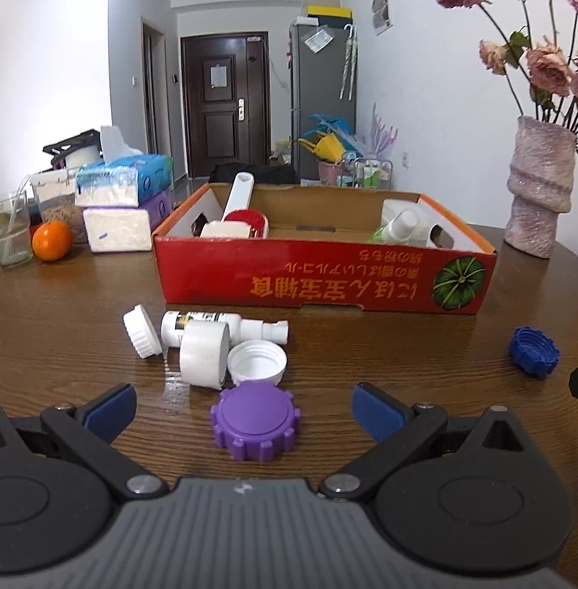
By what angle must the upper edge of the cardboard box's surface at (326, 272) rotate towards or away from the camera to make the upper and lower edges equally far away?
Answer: Turn it 31 degrees away from the camera
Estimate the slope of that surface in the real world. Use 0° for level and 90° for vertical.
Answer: 86 degrees
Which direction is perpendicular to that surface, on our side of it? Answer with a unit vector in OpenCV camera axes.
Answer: x=-0.01, y=0.56, z=-0.83
